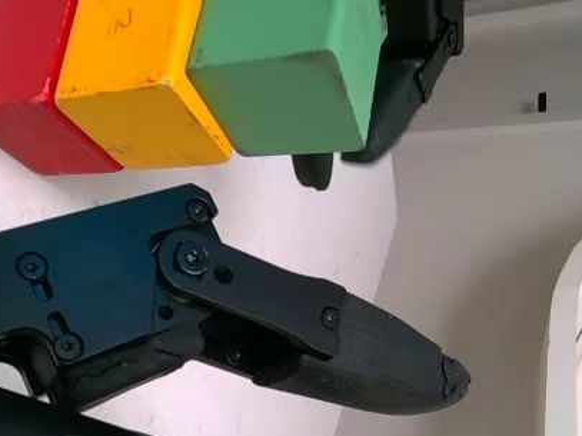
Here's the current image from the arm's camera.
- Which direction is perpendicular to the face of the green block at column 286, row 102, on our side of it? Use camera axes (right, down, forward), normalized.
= (-0.10, 0.90, -0.42)
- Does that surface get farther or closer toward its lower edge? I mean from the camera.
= Farther
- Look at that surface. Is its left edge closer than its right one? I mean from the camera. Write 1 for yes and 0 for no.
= 0
